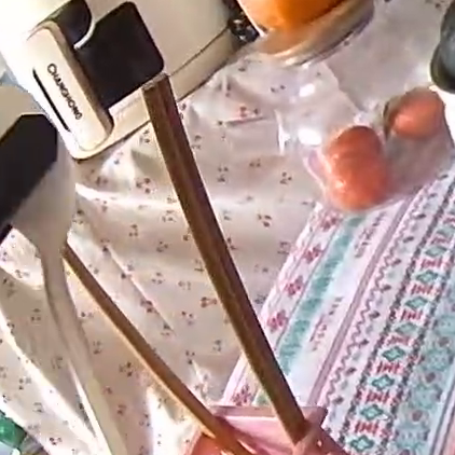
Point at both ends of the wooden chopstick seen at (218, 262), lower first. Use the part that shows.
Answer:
(302, 439) and (154, 78)
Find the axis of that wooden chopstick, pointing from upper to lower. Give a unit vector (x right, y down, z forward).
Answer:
x=0.33, y=0.78, z=0.53
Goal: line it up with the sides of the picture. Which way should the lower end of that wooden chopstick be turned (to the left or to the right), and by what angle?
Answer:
Turn it left by 22 deg
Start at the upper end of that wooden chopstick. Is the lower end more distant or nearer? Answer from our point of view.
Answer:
More distant
